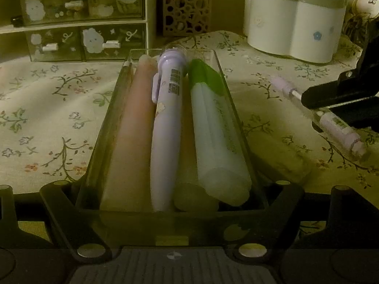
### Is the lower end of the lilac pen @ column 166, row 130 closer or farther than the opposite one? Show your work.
Ends: lower column 161, row 212; upper column 172, row 48
Axis, upper to lower (right, down, forward): (0.02, 0.71, -0.71)
Result: Closer

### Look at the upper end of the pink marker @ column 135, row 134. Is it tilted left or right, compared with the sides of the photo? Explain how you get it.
Ends: upper column 148, row 55; lower column 124, row 214
Result: Right

